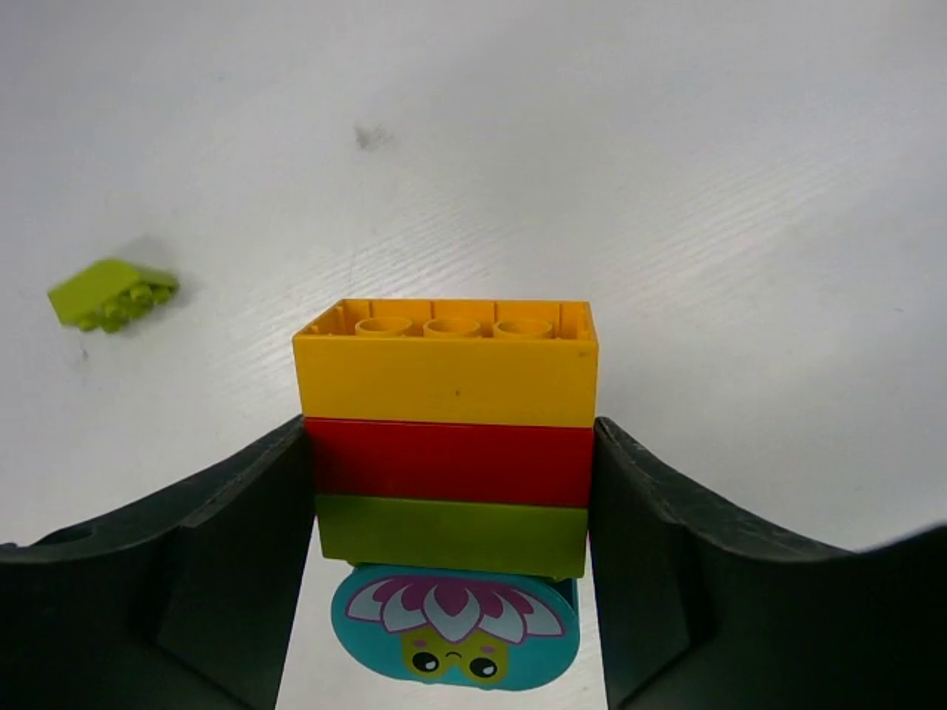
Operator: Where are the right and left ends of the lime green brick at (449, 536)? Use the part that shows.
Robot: (586, 547) and (313, 524)
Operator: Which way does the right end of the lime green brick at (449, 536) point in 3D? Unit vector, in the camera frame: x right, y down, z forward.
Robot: [0.99, 0.04, -0.11]
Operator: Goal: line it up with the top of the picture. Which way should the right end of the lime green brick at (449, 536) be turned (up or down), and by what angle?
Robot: turn it up by 5 degrees
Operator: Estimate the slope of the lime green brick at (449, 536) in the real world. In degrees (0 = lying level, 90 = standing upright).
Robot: 0 degrees
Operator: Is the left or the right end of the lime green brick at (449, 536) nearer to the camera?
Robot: right
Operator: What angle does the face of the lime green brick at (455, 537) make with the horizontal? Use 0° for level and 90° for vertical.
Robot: 19 degrees
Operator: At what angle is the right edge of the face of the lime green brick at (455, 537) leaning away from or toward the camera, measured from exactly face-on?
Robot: toward by 11 degrees
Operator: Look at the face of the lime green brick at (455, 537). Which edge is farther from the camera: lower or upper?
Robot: lower
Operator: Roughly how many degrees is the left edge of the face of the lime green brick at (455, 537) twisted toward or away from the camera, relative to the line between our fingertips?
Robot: away by 7 degrees
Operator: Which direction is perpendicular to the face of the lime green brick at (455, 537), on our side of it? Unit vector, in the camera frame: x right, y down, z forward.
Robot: [-0.12, 0.35, -0.93]
